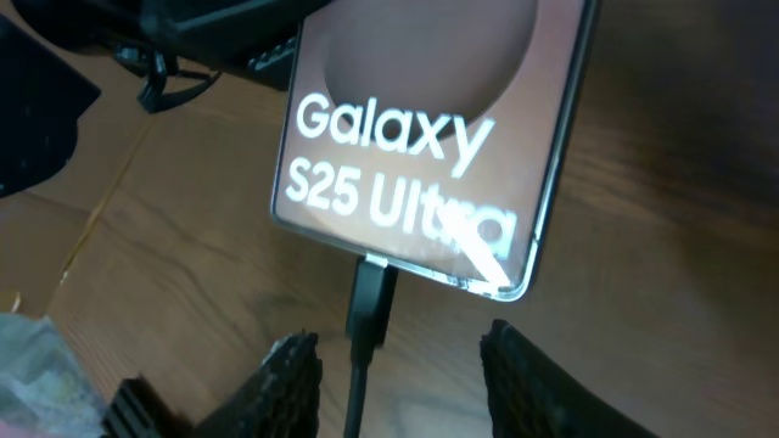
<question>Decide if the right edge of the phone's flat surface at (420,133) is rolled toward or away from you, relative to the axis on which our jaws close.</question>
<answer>Toward.</answer>
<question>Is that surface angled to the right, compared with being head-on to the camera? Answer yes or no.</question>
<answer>No.</answer>
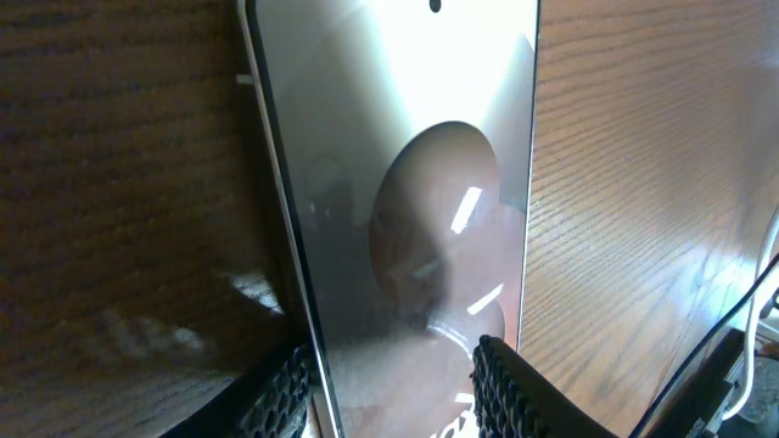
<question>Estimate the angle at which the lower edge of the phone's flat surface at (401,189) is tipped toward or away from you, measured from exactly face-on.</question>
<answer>Away by 16°.</answer>
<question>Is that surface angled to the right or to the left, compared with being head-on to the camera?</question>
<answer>Right.</answer>
